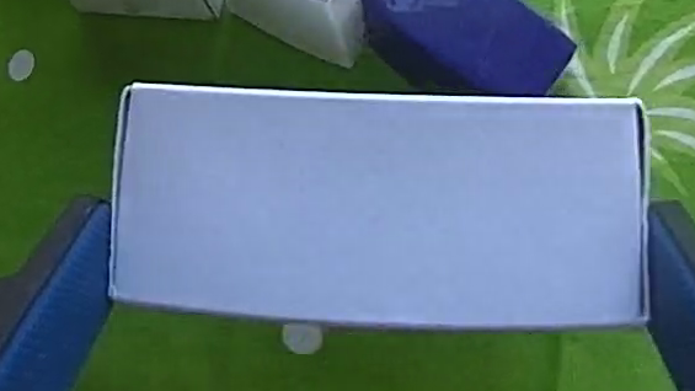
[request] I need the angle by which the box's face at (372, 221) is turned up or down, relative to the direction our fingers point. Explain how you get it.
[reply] Normal (right, down, forward): (-0.09, -0.12, -0.99)
Fingers: (0.04, -0.50, 0.87)
Result: 37 deg up
